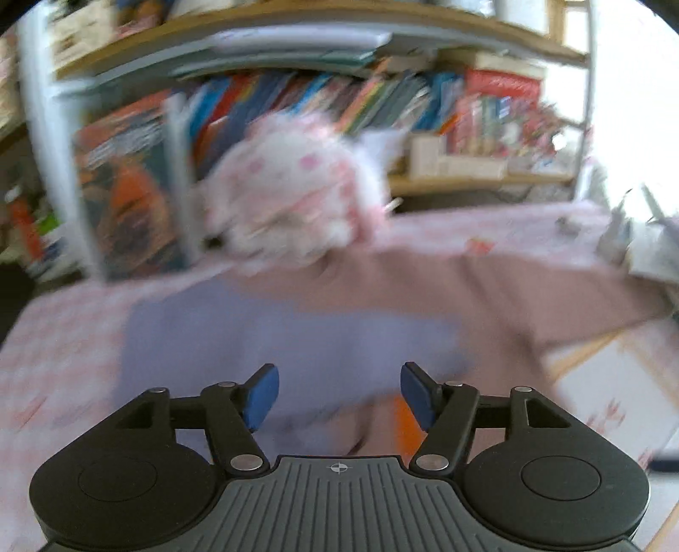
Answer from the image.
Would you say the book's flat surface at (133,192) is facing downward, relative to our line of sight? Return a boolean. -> true
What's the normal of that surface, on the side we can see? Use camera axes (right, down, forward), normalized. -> (0.00, 0.37, -0.93)
